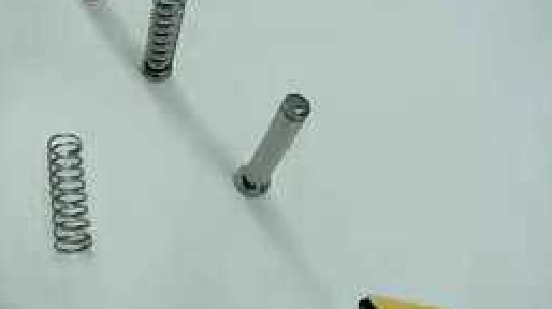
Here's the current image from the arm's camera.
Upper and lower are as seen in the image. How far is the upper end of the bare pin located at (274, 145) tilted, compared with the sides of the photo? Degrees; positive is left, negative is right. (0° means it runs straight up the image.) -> -30
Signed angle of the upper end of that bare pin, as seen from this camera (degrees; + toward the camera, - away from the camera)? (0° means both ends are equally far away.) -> 51
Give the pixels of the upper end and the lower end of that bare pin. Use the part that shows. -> (301, 95) and (244, 194)
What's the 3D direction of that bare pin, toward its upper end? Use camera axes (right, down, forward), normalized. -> (0.33, -0.54, -0.77)
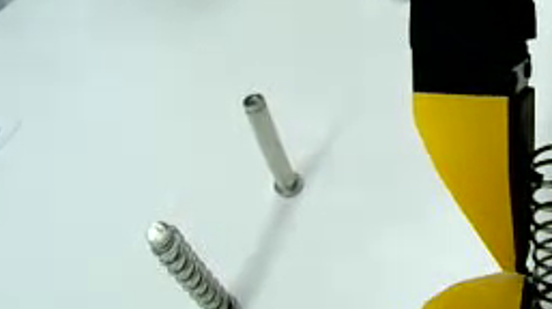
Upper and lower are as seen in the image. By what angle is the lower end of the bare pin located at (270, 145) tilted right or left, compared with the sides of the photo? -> 23° right
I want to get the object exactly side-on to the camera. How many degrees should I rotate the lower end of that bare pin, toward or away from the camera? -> Turn it 39° toward the camera
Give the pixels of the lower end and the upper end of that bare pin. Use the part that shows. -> (293, 195) and (250, 94)
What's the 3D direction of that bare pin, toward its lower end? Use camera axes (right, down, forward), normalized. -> (0.32, 0.71, 0.63)
